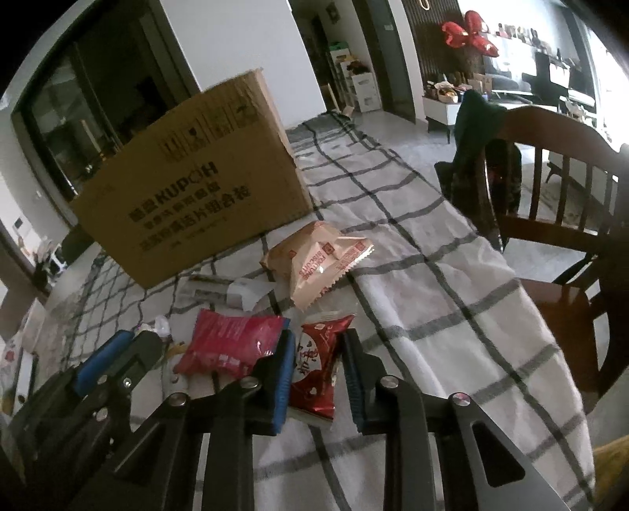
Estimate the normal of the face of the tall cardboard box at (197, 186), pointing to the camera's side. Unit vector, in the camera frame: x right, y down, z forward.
(0.22, 0.67, -0.70)
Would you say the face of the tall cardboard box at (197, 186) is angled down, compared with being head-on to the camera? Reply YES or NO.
YES
